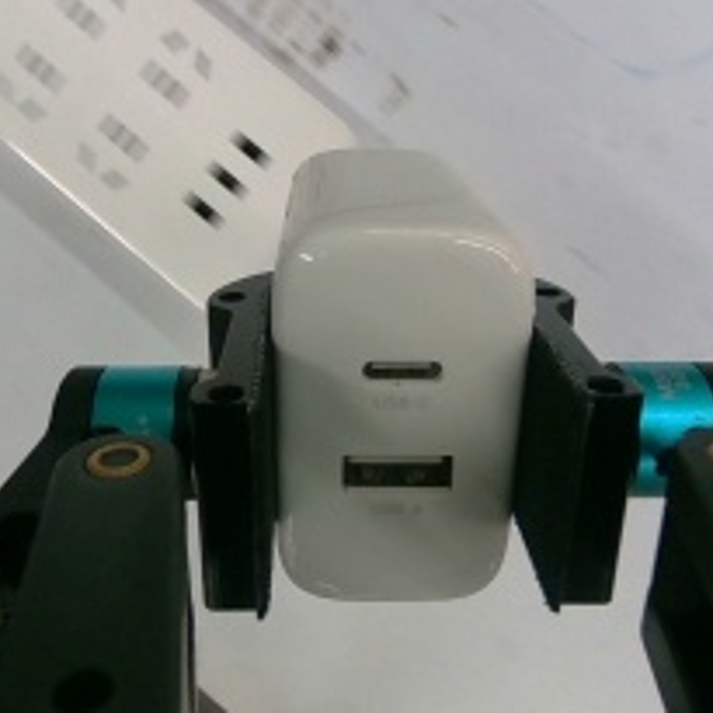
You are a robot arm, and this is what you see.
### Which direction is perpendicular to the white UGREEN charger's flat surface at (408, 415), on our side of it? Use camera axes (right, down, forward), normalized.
x=0.06, y=0.38, z=-0.92

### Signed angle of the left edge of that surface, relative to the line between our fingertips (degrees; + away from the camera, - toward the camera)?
0

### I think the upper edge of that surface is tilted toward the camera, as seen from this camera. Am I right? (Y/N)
Y

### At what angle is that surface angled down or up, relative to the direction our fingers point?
0°

